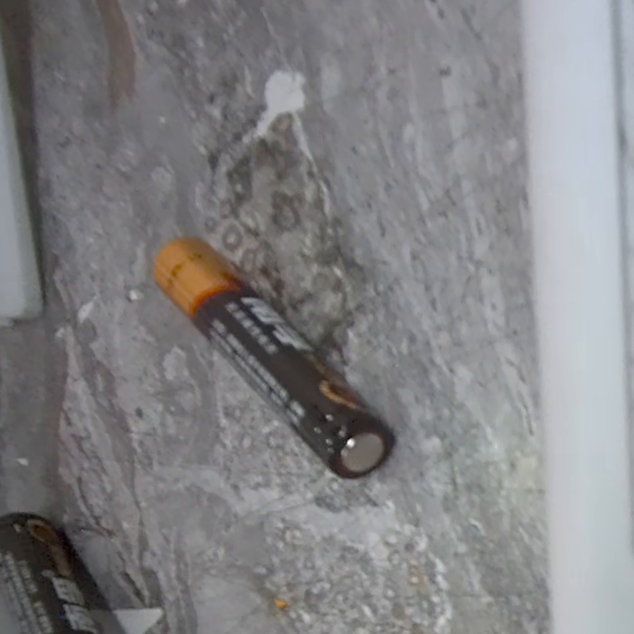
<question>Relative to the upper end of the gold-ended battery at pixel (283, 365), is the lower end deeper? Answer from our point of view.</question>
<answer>No</answer>
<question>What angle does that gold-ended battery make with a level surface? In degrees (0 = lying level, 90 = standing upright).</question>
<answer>2 degrees</answer>
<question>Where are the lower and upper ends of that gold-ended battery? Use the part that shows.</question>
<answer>(379, 465) and (166, 244)</answer>
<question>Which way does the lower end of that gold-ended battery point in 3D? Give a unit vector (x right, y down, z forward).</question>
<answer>x=0.51, y=0.53, z=-0.68</answer>
